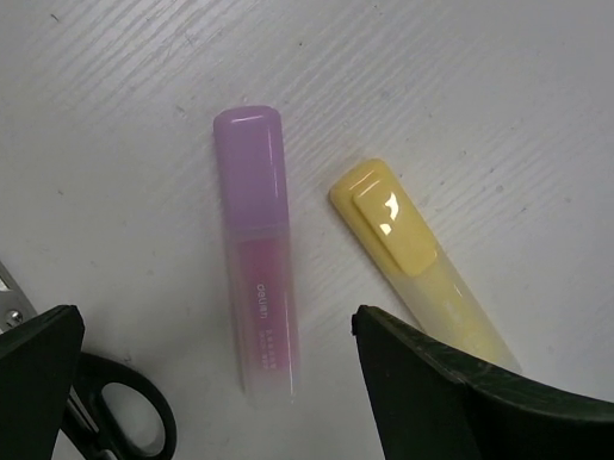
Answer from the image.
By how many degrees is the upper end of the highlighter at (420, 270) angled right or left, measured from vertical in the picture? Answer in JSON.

{"direction": "left", "degrees": 37}

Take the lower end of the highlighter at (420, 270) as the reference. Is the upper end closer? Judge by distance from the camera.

Yep.

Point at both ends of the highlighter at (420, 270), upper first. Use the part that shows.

(347, 173) and (501, 379)

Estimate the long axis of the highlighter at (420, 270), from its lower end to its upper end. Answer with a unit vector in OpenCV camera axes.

(-0.60, -0.73, -0.35)

